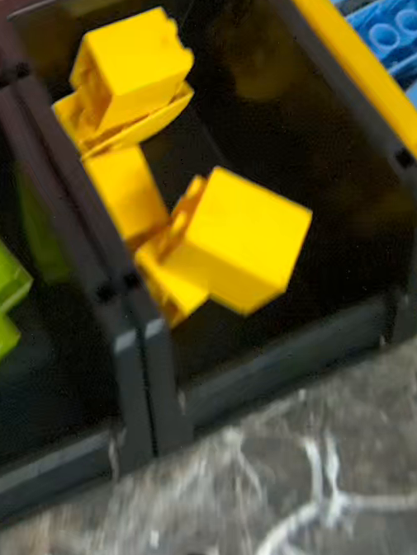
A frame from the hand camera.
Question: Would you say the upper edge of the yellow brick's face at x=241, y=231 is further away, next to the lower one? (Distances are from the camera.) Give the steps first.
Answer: Normal (right, down, forward): (0.35, -0.32, -0.88)
Result: yes

